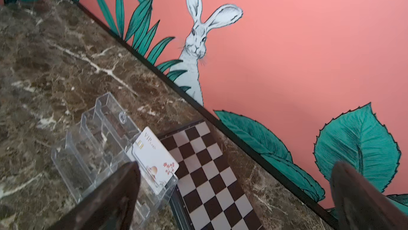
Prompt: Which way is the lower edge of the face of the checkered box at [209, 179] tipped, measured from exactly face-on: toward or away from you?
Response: Toward.

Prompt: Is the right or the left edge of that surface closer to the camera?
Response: Left.

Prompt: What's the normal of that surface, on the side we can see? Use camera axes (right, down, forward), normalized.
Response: x=0.25, y=-0.56, z=-0.79

